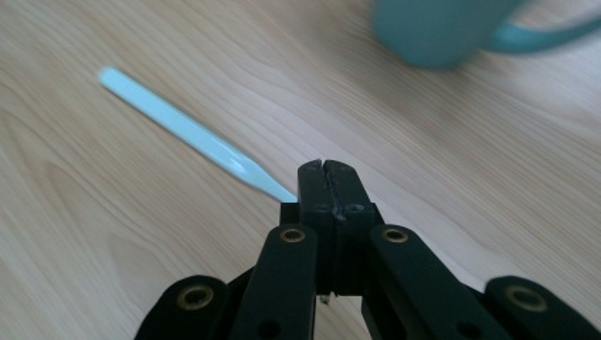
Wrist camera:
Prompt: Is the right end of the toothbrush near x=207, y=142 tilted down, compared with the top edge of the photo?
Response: yes

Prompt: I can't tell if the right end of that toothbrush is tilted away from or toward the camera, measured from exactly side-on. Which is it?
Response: toward the camera

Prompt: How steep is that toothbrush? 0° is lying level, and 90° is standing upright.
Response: 1°

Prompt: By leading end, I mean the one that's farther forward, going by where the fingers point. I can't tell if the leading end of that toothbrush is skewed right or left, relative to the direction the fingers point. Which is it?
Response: left

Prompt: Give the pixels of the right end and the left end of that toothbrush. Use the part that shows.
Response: x=295, y=203 and x=101, y=69

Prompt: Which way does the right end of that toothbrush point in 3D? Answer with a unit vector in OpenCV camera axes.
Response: (0.82, 0.54, -0.16)

